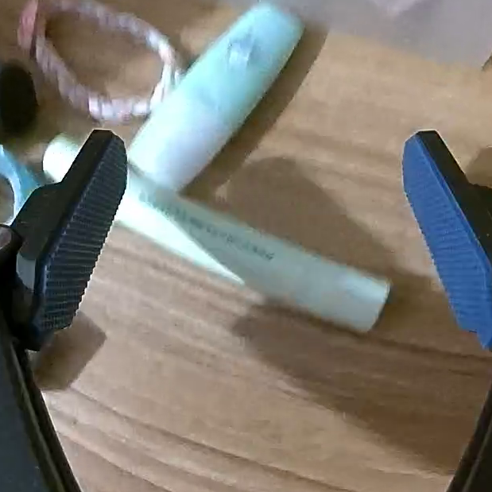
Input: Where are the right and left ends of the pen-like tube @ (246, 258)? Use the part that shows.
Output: (380, 312) and (116, 192)
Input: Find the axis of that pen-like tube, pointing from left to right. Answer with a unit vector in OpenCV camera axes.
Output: x=0.90, y=0.42, z=-0.13
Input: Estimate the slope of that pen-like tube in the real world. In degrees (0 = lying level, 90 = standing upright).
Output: 2 deg.
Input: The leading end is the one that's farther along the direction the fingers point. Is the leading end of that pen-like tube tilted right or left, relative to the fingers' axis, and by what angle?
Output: Left by 69 deg.
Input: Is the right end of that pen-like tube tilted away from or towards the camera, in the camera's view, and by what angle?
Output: Towards by 7 deg.
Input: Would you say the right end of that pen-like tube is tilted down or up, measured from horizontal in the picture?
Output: Down.
